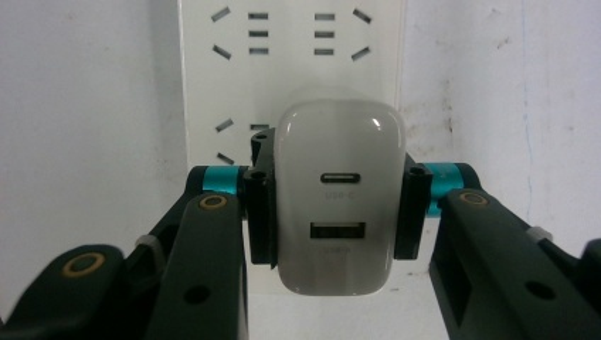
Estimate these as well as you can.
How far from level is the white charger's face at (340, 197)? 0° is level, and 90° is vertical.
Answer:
5°.
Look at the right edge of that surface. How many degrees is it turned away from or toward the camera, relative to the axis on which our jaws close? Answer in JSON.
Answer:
{"direction": "none", "degrees": 0}
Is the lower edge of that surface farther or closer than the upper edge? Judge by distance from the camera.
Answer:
Farther.
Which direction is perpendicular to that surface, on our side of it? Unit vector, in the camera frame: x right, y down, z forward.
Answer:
[0.01, 0.28, -0.96]
